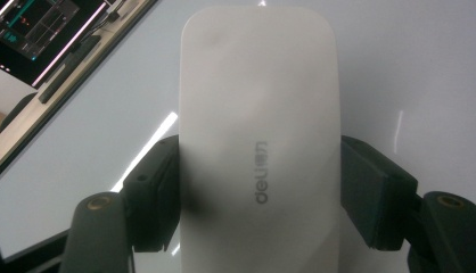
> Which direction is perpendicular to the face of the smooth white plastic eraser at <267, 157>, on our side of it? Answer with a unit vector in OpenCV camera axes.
[0.01, -0.07, -1.00]
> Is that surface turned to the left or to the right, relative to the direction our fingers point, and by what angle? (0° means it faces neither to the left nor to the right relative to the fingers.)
0°
